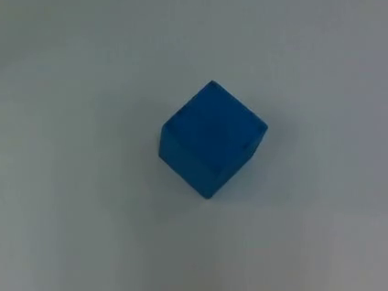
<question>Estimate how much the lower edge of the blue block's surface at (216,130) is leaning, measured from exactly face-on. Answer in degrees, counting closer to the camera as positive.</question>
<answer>27</answer>
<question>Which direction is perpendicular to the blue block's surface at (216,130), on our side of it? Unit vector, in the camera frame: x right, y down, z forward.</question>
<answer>x=0.11, y=-0.42, z=-0.90</answer>
